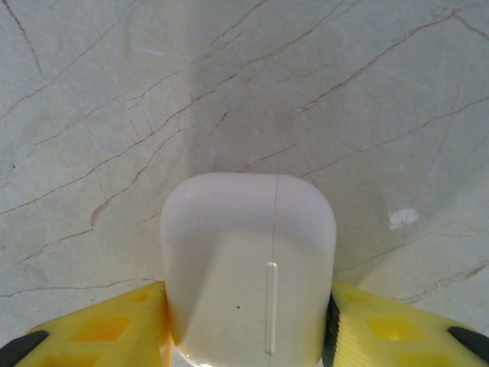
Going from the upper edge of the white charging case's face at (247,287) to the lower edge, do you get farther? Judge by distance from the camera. yes
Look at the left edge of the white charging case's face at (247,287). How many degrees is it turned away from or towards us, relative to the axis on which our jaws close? 8 deg away
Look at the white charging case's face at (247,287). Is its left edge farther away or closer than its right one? farther away
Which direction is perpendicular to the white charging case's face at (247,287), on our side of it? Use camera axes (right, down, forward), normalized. [-0.13, 0.26, -0.95]
